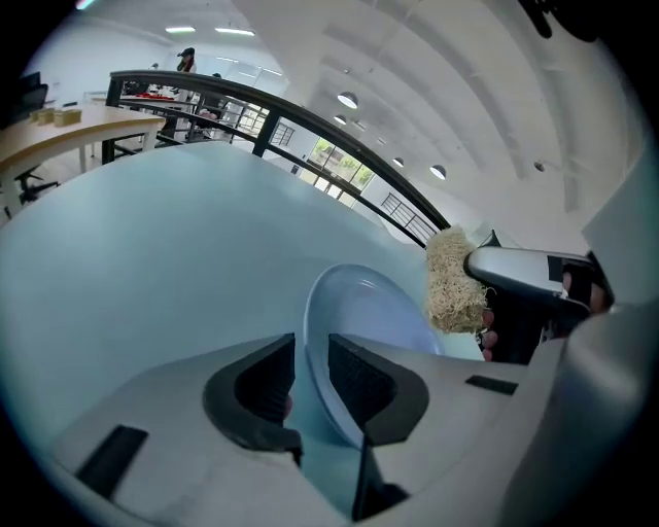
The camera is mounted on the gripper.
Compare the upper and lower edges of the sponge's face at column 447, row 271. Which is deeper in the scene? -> The upper edge
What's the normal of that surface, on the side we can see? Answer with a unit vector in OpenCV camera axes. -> [-0.66, -0.39, -0.64]
